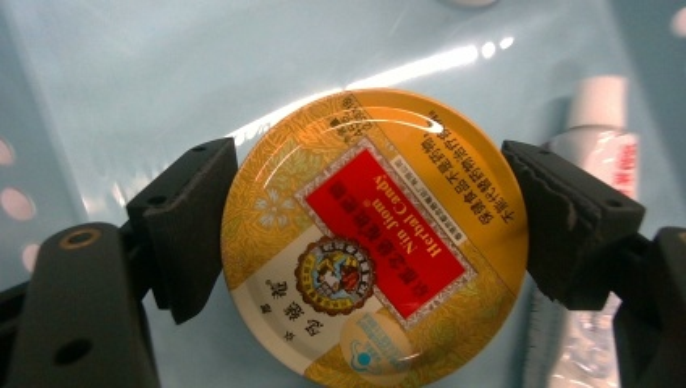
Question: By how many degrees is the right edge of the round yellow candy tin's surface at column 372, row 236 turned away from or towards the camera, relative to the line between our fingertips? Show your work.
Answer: Normal (right, down, forward): x=0.00, y=0.06, z=-1.00
Line between the fingertips: x=1.00, y=0.00, z=0.00
Result: 0 degrees

